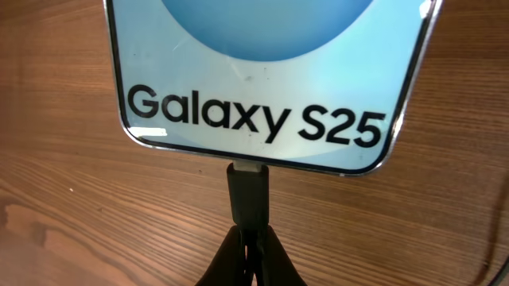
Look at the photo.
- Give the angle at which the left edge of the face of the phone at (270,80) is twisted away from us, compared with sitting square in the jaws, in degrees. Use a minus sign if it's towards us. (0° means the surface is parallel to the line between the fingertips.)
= 10
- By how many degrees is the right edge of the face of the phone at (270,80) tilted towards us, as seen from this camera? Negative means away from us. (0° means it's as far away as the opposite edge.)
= 7
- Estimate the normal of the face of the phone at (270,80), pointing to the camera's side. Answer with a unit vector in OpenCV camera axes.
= (-0.18, 0.35, -0.92)
